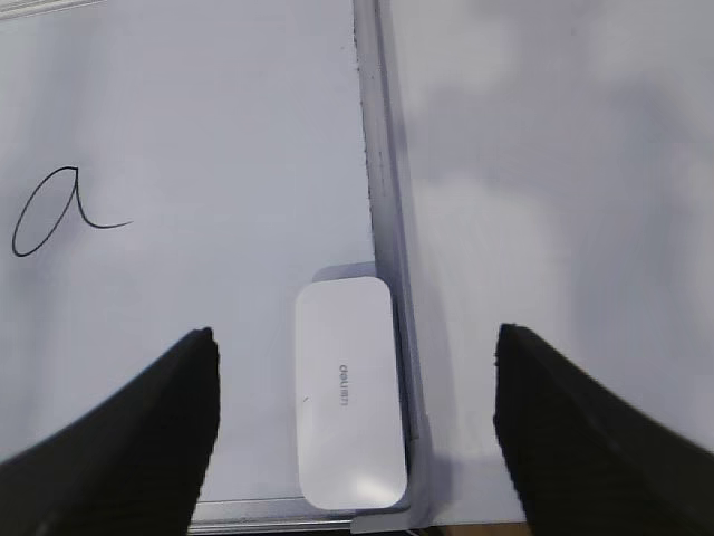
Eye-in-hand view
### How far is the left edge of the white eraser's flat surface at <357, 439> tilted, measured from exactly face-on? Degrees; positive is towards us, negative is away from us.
-8

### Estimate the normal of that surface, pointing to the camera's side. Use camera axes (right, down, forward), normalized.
[-0.14, -0.29, -0.95]

